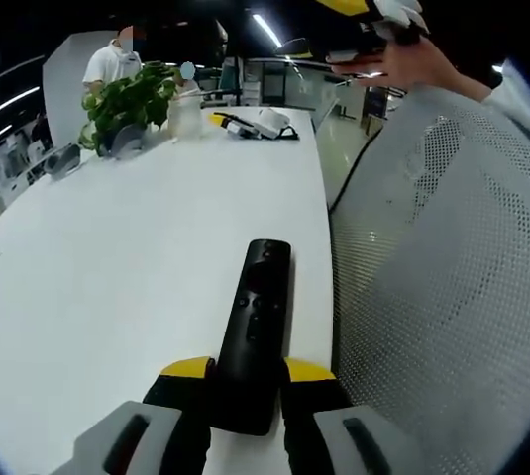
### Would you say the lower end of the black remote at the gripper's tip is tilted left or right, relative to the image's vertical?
Left.

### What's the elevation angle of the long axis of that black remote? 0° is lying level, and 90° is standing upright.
7°.

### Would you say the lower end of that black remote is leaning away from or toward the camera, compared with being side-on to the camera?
Toward.

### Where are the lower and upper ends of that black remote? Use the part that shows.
x=235, y=432 and x=270, y=240

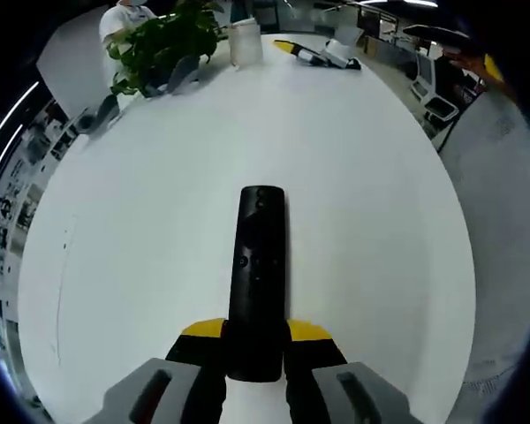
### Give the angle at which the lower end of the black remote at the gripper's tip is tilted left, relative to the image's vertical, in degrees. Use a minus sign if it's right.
3

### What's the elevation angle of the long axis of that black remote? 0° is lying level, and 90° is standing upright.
3°.

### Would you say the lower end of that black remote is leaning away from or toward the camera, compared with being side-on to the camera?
Toward.

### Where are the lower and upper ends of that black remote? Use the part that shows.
x=254, y=381 and x=263, y=186

